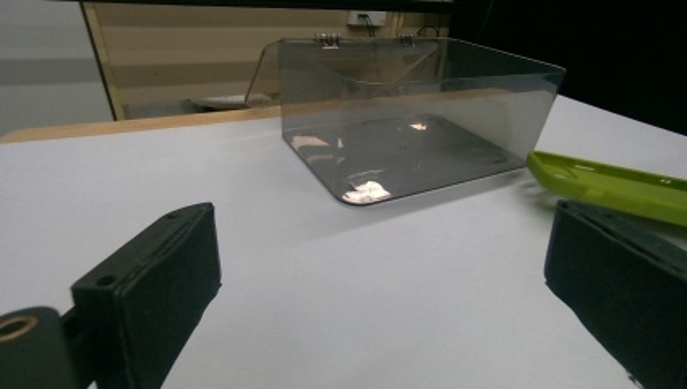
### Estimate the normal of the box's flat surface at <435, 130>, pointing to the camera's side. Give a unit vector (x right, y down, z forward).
[0.44, 0.52, -0.73]

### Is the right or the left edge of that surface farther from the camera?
The right edge

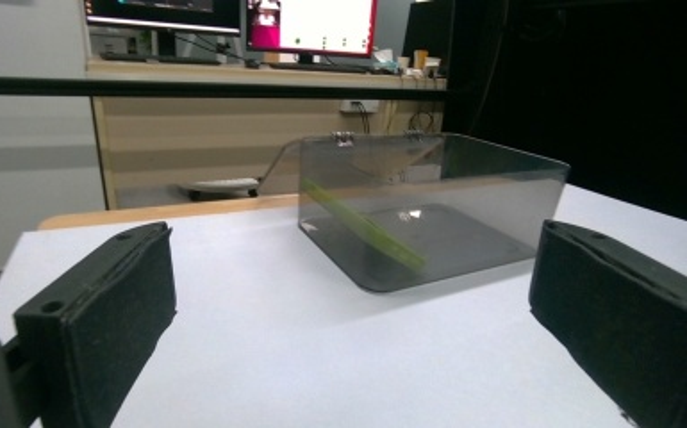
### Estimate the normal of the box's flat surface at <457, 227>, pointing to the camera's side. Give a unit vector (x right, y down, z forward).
[0.47, 0.37, -0.80]

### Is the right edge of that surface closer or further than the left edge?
Further

